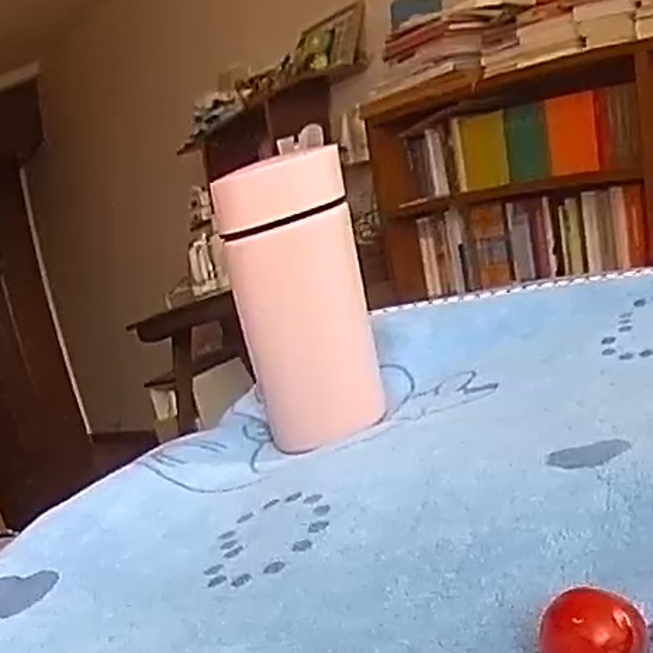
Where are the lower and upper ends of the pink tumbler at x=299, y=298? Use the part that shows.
x=335, y=440 and x=270, y=157
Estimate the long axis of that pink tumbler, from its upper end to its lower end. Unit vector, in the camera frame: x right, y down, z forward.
x=0.26, y=0.93, z=0.25
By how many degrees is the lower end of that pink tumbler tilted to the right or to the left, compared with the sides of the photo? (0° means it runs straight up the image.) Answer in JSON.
{"direction": "right", "degrees": 13}
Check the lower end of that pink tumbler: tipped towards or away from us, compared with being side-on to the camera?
away
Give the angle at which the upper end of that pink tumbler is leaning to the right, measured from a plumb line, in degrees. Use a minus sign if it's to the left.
0
